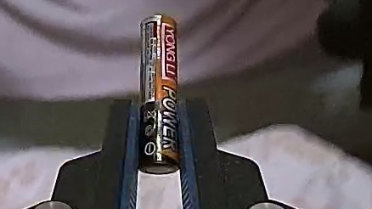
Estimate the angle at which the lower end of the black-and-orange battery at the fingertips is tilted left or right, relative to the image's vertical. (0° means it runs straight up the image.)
Right by 1°
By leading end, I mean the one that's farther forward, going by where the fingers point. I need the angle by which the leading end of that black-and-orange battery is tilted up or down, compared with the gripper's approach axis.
Up by 26°
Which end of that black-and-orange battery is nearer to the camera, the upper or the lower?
Lower
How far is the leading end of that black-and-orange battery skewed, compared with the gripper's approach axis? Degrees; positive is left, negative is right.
0
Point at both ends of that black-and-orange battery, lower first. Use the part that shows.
161,173 and 158,14
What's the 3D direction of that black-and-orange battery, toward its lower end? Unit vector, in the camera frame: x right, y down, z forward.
[0.05, 0.81, -0.58]
